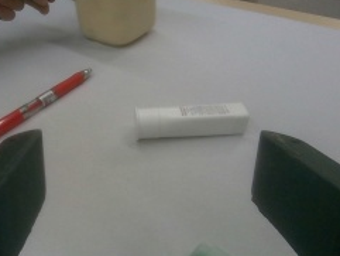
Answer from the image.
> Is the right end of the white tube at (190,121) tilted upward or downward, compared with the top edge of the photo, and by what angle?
Upward by 3 deg.
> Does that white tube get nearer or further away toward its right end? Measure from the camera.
Further away.
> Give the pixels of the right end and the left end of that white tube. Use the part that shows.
(249,118) and (136,124)
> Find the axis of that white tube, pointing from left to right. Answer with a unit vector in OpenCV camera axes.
x=0.98, y=-0.05, z=0.21
